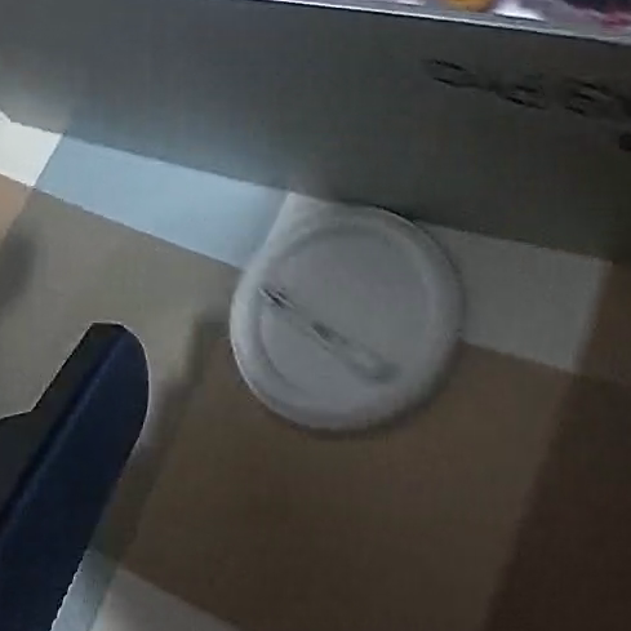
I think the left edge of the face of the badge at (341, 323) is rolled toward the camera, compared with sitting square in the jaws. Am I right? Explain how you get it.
Normal (right, down, forward): (-0.29, -0.31, -0.90)
Line between the fingertips: (0.99, 0.02, -0.12)
Result: no

